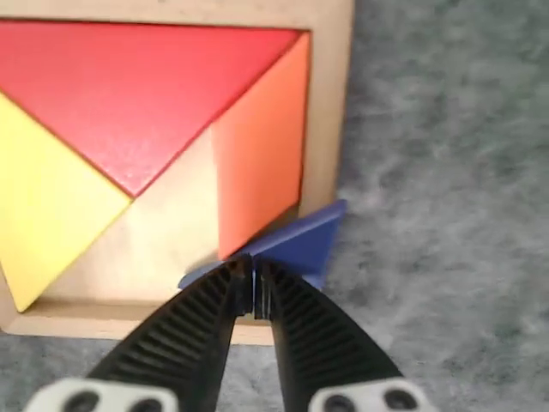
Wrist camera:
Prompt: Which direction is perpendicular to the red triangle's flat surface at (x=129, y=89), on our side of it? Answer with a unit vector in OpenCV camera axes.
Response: [-0.05, 0.45, -0.89]

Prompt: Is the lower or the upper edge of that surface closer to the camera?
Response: upper

